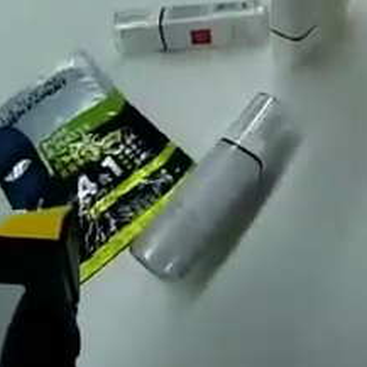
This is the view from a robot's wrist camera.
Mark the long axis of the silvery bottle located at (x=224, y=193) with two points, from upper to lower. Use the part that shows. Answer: (x=289, y=107) and (x=157, y=277)
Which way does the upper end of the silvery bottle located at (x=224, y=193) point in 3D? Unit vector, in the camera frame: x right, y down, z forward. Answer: [0.62, -0.74, 0.24]
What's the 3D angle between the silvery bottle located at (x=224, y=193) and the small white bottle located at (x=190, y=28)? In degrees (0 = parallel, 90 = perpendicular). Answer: 52 degrees
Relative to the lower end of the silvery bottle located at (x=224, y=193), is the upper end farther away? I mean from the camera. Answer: yes
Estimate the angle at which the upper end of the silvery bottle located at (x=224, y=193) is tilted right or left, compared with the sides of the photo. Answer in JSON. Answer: {"direction": "right", "degrees": 38}
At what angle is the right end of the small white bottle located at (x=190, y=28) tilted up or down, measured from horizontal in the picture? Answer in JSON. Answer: {"direction": "up", "degrees": 6}
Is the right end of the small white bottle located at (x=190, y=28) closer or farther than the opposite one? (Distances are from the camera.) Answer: closer
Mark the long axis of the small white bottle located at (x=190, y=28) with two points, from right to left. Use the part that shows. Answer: (x=267, y=20) and (x=113, y=37)
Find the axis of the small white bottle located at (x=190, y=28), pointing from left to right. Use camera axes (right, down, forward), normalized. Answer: [0.98, -0.07, -0.20]
